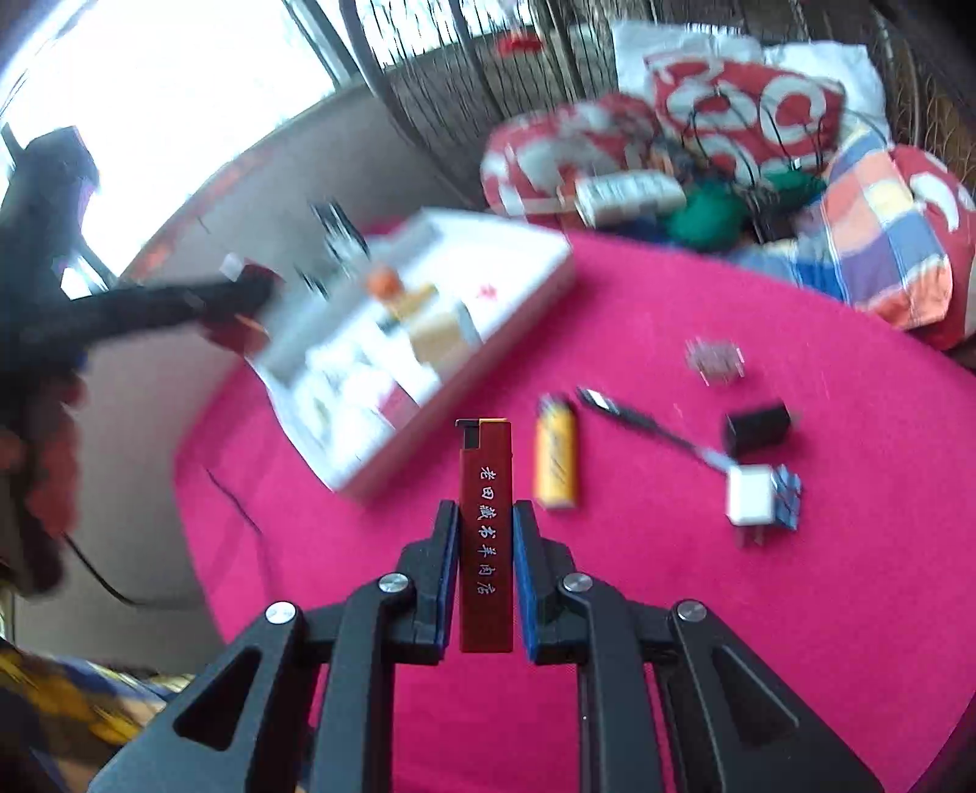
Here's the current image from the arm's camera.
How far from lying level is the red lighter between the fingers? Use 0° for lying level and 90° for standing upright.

9 degrees

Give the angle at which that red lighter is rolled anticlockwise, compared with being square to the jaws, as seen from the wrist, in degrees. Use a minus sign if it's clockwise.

-2

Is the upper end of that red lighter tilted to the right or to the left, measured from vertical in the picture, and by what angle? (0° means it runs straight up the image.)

1 degree right

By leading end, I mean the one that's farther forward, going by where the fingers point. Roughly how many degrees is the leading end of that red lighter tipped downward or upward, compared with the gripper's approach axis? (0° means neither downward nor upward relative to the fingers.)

53 degrees up

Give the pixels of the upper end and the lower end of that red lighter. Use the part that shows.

x=490, y=418 and x=485, y=653

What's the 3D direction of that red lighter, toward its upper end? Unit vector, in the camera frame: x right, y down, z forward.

x=0.02, y=-0.91, z=0.42

